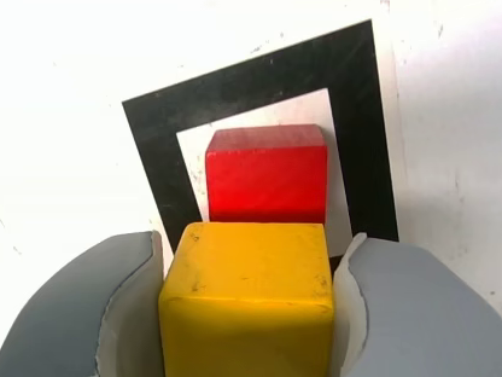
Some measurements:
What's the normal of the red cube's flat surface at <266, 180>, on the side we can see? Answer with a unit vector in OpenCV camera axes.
(-0.04, 0.19, -0.98)
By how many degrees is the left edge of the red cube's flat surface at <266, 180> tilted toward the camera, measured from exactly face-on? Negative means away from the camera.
-1
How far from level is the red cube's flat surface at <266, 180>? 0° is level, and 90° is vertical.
6°
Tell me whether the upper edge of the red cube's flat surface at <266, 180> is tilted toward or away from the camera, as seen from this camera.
toward the camera
